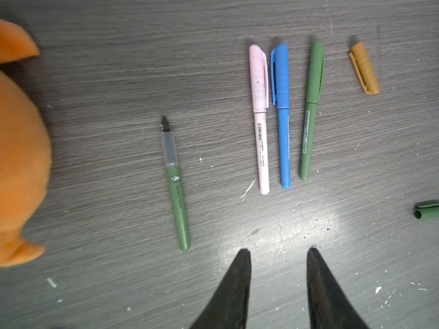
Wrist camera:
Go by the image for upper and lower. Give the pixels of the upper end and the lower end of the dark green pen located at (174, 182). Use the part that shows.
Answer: (164, 115) and (186, 250)
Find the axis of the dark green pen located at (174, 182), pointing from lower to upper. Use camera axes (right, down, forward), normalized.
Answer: x=-0.13, y=-0.98, z=-0.17
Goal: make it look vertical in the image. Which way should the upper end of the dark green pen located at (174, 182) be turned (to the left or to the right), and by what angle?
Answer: turn it to the right by 9 deg
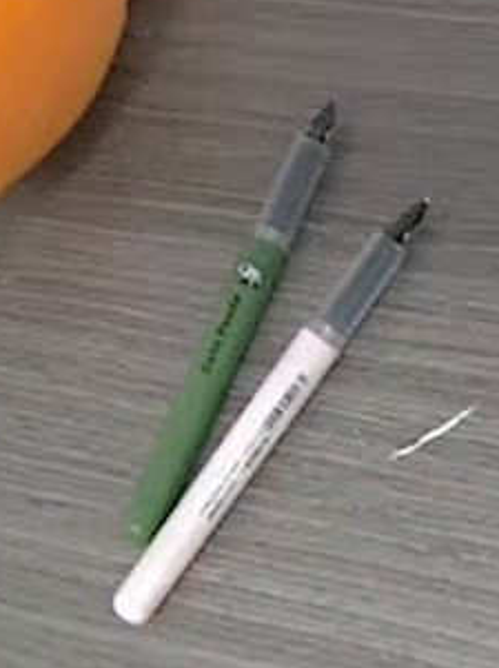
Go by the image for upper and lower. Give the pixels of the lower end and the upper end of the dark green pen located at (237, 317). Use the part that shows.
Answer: (137, 544) and (332, 104)
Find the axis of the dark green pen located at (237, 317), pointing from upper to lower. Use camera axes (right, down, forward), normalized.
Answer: x=-0.39, y=0.90, z=-0.19
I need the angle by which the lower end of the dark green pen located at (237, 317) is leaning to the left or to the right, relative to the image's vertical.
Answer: to the left by 24 deg
